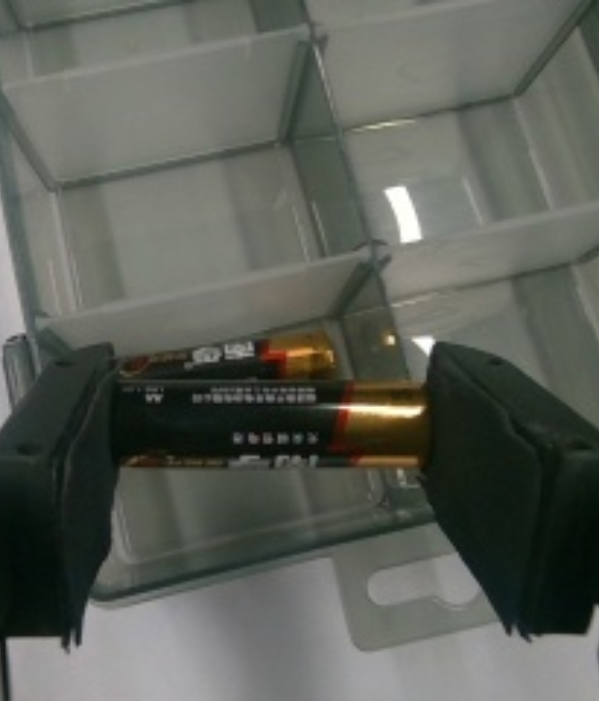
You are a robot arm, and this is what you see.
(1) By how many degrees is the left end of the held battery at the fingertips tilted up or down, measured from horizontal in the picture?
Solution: 1 degree down.
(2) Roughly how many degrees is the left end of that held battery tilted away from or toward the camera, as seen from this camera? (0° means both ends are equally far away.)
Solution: 3 degrees toward.
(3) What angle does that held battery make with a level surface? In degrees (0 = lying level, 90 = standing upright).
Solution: 2 degrees.
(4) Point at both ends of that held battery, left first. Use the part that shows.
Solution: (111, 427) and (427, 421)
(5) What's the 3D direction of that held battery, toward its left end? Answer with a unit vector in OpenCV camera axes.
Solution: (-0.99, 0.02, -0.10)
